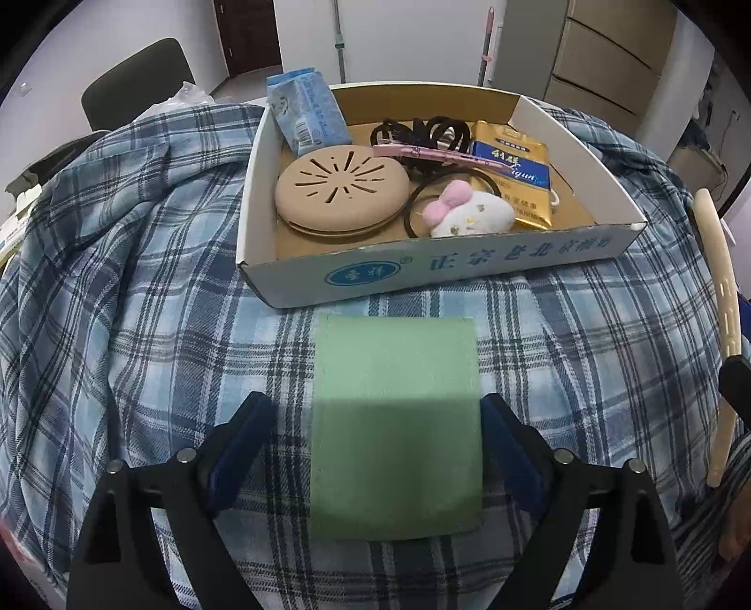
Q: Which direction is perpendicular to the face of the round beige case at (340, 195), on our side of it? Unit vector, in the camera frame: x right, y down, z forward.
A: [0.05, -0.47, -0.88]
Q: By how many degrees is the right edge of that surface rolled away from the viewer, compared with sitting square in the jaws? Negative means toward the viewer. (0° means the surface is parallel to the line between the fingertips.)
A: 2
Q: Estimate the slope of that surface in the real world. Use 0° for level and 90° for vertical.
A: 2°
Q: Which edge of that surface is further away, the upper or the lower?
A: the upper edge
